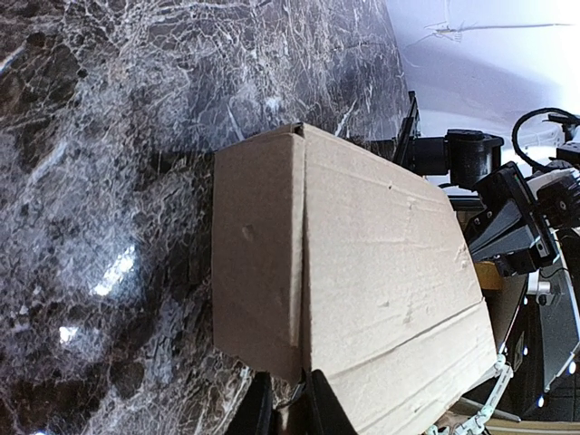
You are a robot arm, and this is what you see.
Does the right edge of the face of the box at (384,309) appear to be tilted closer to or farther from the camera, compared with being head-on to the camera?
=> Farther
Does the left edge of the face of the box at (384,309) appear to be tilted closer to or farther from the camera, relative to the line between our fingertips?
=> Closer
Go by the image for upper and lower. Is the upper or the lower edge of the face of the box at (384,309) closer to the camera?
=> Lower
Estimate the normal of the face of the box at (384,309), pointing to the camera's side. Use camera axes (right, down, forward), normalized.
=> (0.63, -0.28, -0.73)
